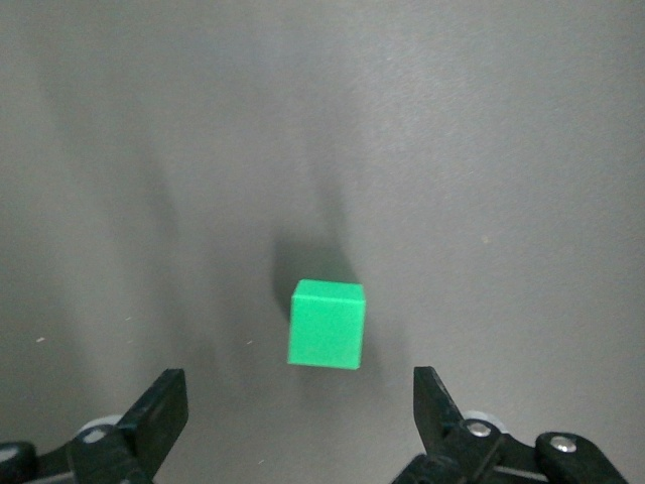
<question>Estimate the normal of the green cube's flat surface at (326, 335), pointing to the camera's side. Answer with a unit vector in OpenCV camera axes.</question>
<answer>(-0.04, 0.10, -0.99)</answer>
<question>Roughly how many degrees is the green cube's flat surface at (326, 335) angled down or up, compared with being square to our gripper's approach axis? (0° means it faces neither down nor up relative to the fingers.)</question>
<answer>down by 1 deg</answer>
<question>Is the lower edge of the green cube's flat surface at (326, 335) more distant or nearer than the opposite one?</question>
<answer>more distant</answer>
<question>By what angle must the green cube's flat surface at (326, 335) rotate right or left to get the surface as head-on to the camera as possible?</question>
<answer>turn it right by 2 deg</answer>
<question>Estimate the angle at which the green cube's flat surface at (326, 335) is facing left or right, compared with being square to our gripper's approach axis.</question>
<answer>left by 2 deg</answer>
